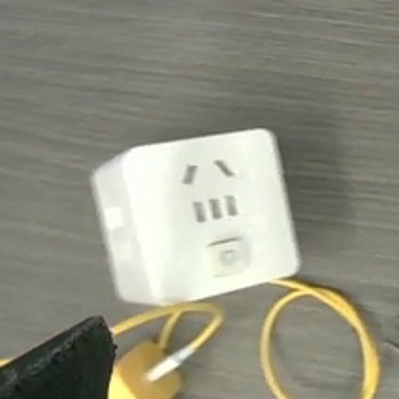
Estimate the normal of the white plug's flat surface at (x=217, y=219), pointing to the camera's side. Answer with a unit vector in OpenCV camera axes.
x=0.24, y=-0.11, z=-0.96
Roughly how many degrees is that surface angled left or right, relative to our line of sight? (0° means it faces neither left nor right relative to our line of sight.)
Right by 15°.
